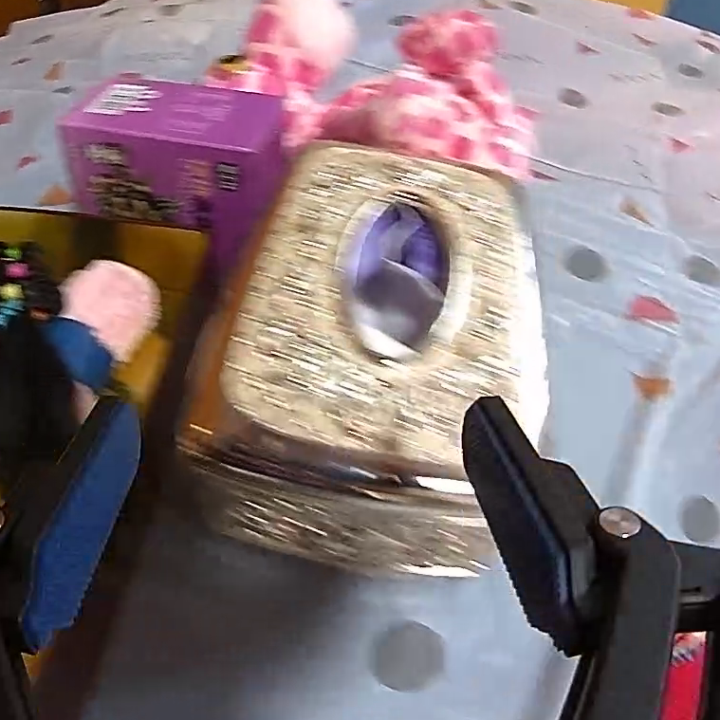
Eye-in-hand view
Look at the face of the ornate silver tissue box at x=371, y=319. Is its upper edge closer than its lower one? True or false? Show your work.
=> Normal (right, down, forward): x=0.11, y=-0.56, z=-0.82
Result: false
